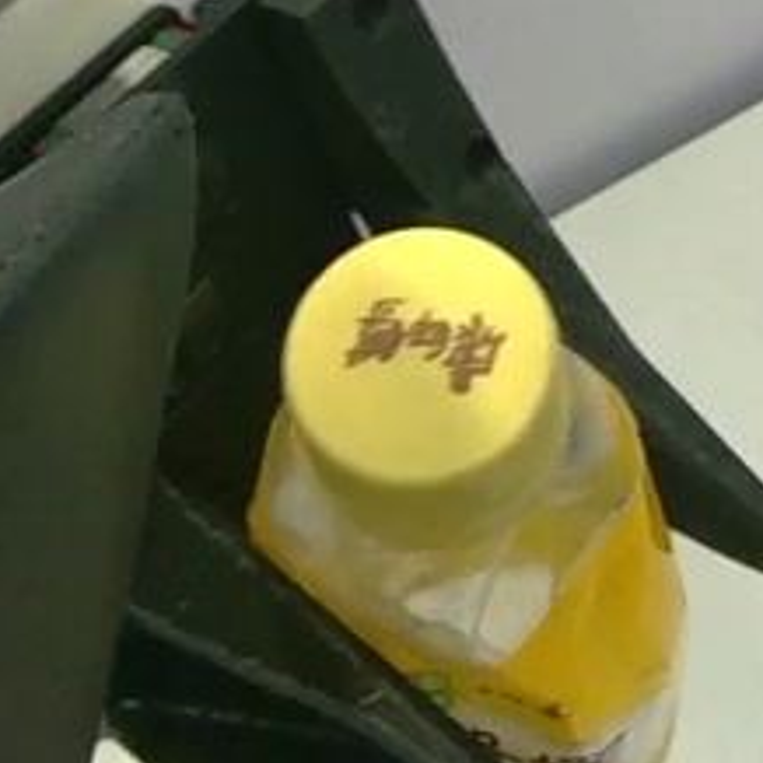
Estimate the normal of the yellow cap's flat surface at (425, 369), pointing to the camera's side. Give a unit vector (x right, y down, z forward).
(-0.14, -0.33, -0.93)
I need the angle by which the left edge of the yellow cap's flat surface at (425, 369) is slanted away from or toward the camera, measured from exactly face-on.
Away from the camera by 7 degrees.
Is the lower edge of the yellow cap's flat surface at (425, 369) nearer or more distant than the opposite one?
Nearer.
